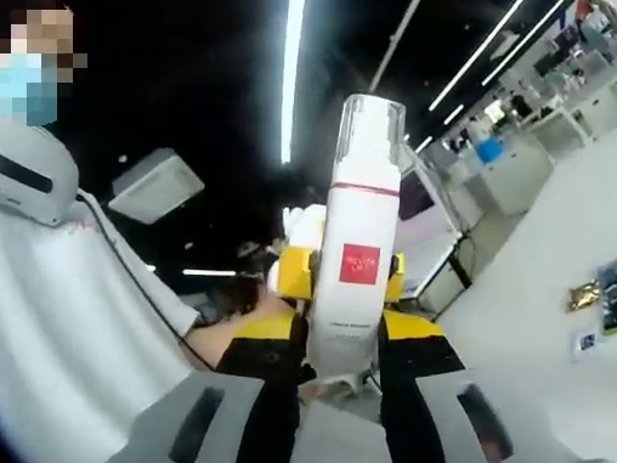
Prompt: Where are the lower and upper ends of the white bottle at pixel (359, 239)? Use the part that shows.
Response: (335, 380) and (377, 96)

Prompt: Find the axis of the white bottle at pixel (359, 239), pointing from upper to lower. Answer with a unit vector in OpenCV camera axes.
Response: [-0.15, 0.99, 0.02]

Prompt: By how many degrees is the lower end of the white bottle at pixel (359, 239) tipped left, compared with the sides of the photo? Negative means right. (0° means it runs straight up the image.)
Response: 9

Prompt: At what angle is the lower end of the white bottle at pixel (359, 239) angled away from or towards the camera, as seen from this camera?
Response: Away by 2°.

